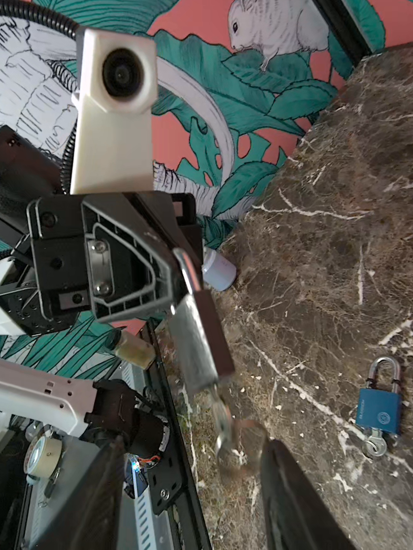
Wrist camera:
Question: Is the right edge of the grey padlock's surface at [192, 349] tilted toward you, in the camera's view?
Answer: Yep

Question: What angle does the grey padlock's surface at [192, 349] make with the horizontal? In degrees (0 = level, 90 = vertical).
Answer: 32°

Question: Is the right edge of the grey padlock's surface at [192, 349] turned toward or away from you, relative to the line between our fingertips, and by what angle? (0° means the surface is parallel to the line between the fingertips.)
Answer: Toward by 57°

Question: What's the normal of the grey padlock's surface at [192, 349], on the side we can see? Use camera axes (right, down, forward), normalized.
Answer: [-0.80, 0.04, -0.60]

